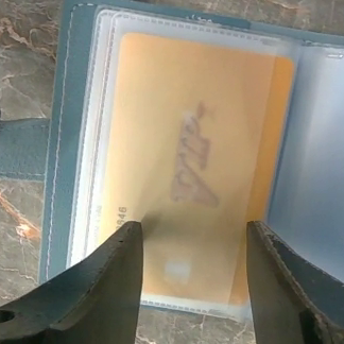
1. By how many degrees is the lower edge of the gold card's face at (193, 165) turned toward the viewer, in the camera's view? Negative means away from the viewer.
-11
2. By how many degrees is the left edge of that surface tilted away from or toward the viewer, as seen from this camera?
4 deg away from the viewer
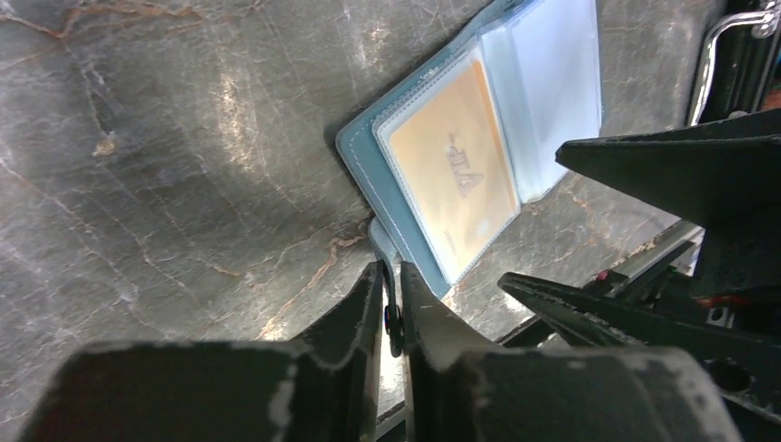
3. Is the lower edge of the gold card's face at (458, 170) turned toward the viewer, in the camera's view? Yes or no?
no
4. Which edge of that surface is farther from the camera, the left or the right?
the right edge
